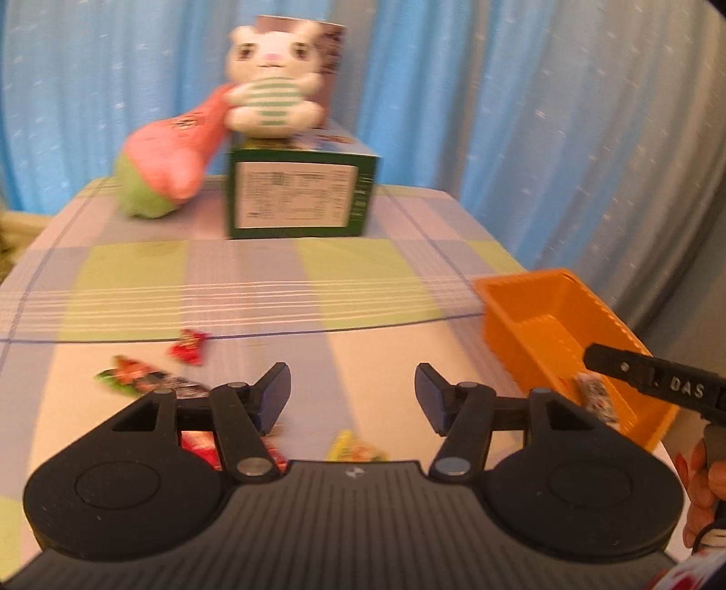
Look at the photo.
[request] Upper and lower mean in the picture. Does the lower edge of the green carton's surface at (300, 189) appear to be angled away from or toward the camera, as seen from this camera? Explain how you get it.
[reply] Normal (right, down, forward): [0.34, 0.61, -0.72]
Result: Away.
